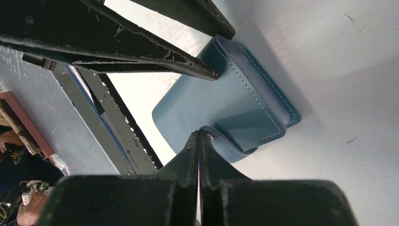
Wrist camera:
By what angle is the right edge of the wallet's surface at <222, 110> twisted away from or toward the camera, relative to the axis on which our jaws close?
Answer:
Toward by 34 deg.
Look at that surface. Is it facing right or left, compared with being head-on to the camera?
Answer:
Left.
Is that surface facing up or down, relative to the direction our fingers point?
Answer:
Up.
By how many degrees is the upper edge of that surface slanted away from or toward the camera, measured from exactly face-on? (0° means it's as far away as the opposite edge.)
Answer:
Toward by 23 deg.
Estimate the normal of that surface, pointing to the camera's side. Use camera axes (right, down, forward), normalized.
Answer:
[-0.57, 0.35, -0.75]
